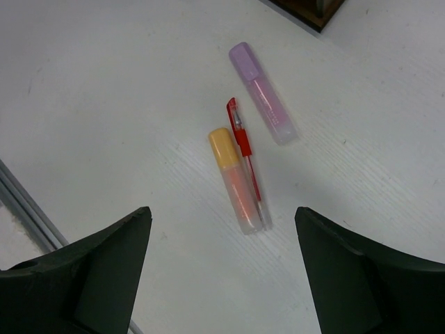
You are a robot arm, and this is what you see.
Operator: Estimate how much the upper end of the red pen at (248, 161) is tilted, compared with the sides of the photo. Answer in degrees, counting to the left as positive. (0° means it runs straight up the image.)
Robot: 17
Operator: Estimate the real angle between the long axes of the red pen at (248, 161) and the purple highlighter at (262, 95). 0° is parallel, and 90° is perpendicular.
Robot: 11°.
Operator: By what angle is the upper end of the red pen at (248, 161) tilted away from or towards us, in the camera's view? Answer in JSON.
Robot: {"direction": "away", "degrees": 4}
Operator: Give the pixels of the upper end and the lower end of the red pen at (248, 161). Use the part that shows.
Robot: (229, 98) and (267, 225)
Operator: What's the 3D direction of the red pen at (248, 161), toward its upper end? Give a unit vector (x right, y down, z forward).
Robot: [-0.28, -0.96, 0.07]
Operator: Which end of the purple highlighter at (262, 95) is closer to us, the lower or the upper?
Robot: The lower end.
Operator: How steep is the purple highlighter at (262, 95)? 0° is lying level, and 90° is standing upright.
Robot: 4°.
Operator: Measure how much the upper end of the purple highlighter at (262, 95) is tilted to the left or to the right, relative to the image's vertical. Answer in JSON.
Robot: {"direction": "left", "degrees": 29}
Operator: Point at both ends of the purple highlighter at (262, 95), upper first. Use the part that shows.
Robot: (235, 46) and (288, 141)
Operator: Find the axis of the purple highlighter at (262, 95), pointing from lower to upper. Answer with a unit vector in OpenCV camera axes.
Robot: [-0.46, -0.88, 0.08]
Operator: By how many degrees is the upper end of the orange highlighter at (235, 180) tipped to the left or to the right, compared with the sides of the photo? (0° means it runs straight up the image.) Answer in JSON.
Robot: {"direction": "left", "degrees": 20}
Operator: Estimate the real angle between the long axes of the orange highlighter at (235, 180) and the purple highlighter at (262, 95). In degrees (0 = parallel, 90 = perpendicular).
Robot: 8°.
